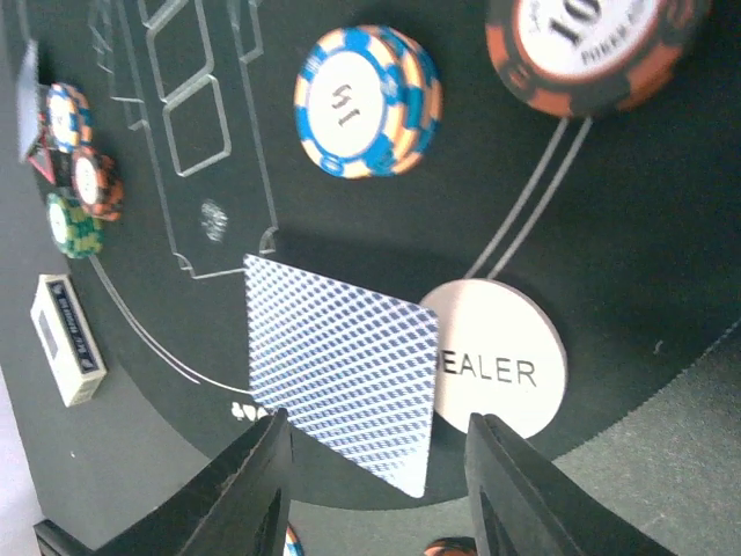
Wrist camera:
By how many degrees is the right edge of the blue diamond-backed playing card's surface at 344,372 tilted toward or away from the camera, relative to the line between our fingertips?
Toward the camera by 38 degrees.
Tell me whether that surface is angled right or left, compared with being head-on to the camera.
Left.
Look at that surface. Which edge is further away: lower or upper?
The lower edge.
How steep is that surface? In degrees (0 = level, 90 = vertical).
0 degrees.
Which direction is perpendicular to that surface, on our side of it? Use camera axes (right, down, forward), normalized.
(-0.63, 0.20, -0.75)
